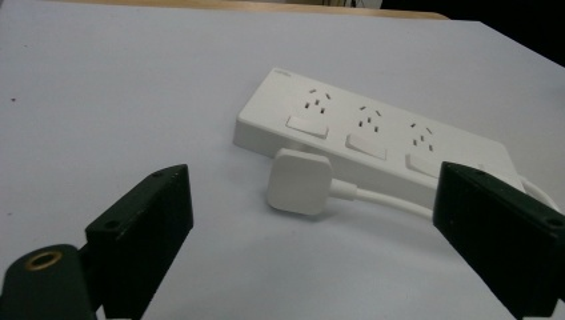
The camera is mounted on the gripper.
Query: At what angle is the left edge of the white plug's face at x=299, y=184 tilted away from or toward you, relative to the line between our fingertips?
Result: away by 1 deg
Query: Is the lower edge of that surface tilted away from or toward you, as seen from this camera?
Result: away
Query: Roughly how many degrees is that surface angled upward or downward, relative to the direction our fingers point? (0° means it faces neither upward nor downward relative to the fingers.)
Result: down by 1 deg
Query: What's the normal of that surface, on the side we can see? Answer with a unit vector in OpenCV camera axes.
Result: x=-0.02, y=0.32, z=-0.95
